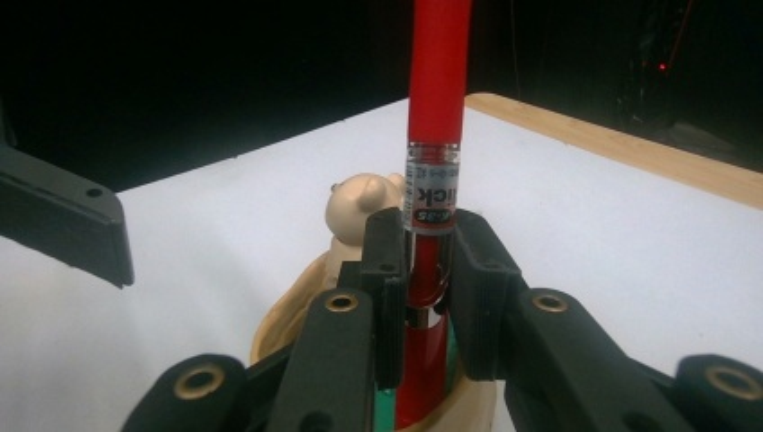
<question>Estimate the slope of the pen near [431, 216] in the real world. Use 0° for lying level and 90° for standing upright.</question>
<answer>71 degrees</answer>
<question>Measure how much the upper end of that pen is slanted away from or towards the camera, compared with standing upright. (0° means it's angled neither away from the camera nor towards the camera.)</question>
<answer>18 degrees away</answer>
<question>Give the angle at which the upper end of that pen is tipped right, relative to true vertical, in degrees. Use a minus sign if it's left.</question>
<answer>3</answer>
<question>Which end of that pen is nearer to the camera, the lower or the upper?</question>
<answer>Upper</answer>
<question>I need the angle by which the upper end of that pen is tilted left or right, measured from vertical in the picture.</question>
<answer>3 degrees right</answer>
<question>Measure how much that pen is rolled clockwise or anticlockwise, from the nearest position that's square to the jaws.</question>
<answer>0 degrees</answer>
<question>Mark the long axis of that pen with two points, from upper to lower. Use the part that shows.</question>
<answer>[442, 0] and [419, 430]</answer>
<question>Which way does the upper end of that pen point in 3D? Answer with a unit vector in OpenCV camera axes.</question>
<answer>x=0.01, y=-0.95, z=-0.30</answer>
